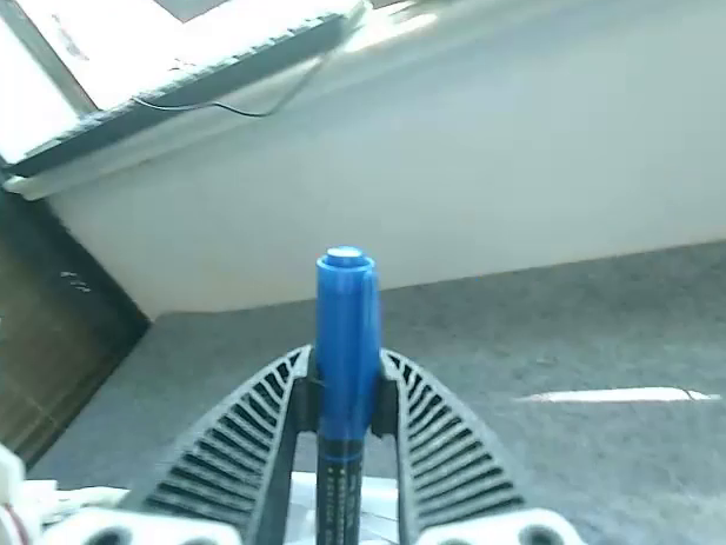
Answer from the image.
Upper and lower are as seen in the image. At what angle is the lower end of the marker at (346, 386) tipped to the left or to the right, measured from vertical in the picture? to the left by 4°
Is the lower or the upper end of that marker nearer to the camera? the upper end
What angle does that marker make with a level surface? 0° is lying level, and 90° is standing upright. 54°
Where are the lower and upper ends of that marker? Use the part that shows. (336, 544) and (355, 247)
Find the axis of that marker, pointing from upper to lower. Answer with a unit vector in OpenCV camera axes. x=-0.07, y=0.97, z=0.23
